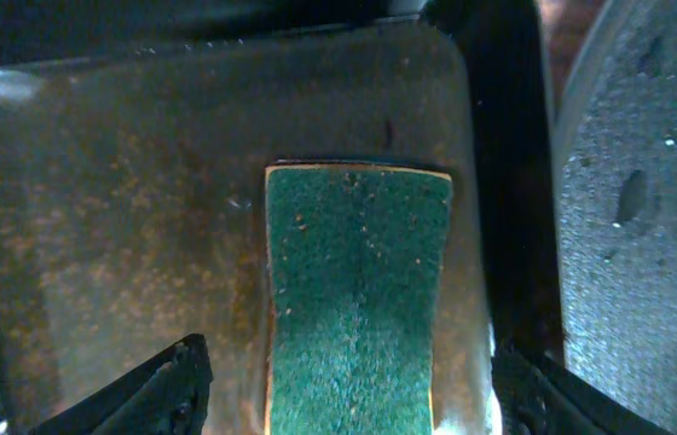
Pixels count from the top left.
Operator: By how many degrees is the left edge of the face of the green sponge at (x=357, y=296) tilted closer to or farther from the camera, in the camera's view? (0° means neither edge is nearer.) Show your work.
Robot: Normal (right, down, forward): (0.03, 0.05, -1.00)
Result: 4° closer
